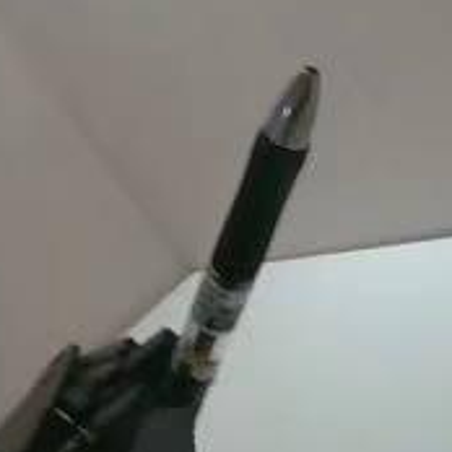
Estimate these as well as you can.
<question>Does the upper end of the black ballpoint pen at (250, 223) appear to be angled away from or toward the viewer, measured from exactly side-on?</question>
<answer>Toward</answer>
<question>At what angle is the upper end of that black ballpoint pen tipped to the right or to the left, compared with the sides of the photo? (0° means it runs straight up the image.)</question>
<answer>22 deg right</answer>
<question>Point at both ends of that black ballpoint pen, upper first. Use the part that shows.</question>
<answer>(313, 69) and (187, 378)</answer>
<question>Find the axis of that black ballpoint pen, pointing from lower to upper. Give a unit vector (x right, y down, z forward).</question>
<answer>(0.29, -0.75, -0.59)</answer>
